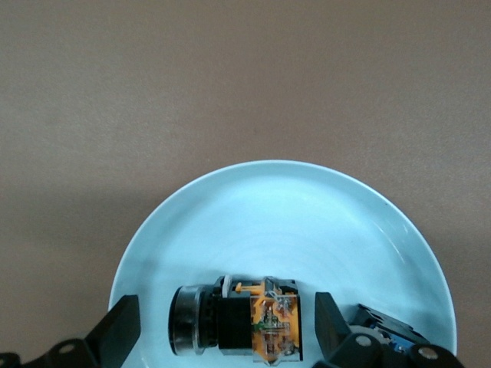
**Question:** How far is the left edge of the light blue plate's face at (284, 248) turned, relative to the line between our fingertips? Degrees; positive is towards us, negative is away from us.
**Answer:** -6

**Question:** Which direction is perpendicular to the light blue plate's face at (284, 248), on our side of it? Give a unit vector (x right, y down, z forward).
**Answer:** (-0.11, -0.02, -0.99)

